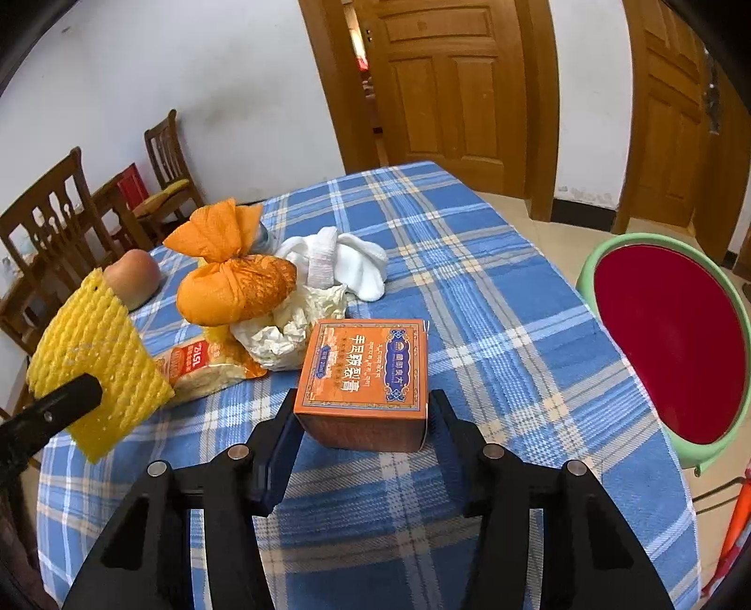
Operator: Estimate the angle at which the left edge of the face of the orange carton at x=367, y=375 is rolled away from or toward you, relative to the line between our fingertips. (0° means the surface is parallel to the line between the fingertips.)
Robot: 6 degrees away from me
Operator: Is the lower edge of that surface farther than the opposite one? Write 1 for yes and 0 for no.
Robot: 0
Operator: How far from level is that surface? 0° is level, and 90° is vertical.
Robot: 5 degrees
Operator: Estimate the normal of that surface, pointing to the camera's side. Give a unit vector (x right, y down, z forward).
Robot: [-0.08, -0.69, -0.72]
